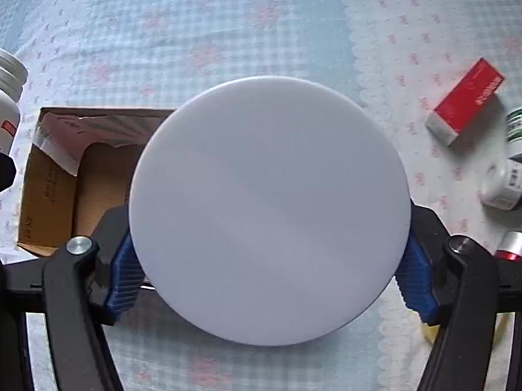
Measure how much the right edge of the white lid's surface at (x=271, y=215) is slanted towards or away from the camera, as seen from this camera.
away from the camera by 2 deg
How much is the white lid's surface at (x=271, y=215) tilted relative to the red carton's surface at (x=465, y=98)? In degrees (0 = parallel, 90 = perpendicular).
17 deg
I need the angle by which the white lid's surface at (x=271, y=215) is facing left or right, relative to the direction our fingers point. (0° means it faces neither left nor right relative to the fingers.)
right by 1 deg
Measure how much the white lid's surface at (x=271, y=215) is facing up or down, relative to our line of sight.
down by 8 deg
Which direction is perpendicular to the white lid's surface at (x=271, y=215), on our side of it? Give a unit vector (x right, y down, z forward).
(0.00, 0.08, -1.00)
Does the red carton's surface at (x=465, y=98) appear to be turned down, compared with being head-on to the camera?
no
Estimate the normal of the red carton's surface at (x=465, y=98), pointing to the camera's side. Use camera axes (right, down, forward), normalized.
(-0.21, -0.13, -0.97)
